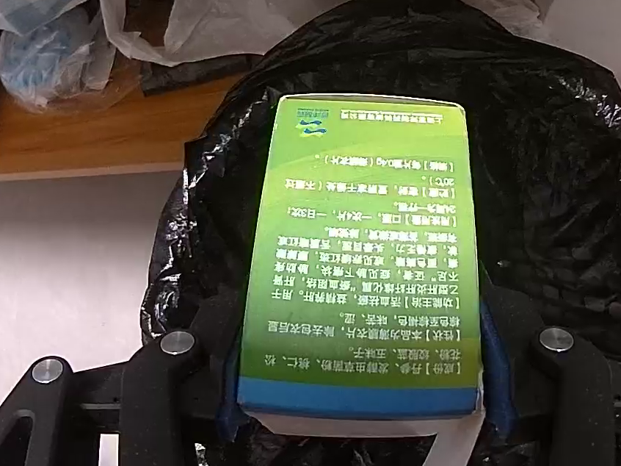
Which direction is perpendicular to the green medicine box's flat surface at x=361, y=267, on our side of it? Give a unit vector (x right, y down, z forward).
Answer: (-0.04, -0.37, -0.93)
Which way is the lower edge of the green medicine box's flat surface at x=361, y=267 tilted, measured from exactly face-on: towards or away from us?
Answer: Towards
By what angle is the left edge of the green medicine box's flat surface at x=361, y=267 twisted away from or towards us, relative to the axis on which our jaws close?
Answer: 3 degrees towards
